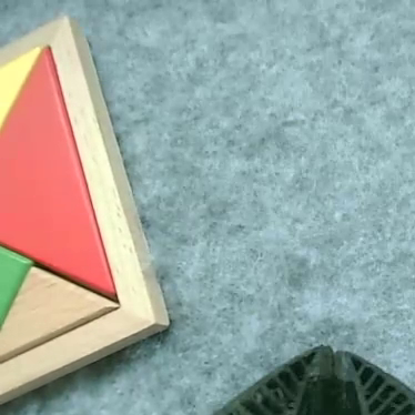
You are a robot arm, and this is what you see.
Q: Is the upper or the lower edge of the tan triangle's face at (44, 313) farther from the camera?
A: the upper edge
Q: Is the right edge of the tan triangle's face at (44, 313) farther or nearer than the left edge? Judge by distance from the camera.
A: nearer
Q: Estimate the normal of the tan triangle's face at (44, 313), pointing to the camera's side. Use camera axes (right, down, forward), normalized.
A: [-0.41, -0.32, -0.86]
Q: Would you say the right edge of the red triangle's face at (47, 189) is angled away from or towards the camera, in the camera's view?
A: towards the camera
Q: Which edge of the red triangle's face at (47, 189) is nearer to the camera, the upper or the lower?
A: the lower edge
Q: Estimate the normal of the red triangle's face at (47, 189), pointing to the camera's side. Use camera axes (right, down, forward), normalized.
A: [-0.44, -0.31, -0.84]
